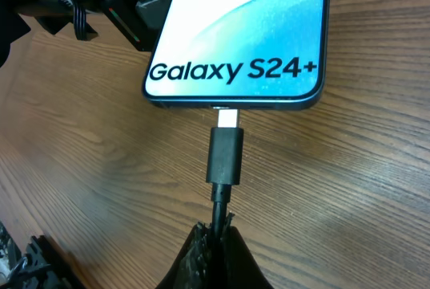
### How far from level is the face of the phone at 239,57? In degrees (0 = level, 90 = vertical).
14 degrees.

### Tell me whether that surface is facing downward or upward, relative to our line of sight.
Up.

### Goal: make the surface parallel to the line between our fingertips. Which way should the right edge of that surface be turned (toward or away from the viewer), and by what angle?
Turn it 17 degrees away from the viewer.

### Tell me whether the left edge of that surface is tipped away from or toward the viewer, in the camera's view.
Away.

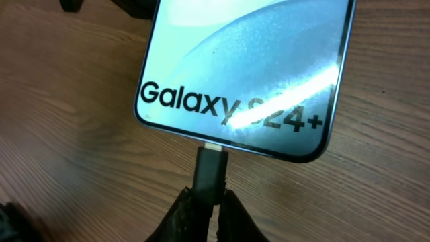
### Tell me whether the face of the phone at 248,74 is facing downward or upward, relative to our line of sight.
Up.

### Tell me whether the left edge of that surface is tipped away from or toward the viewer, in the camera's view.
Away.

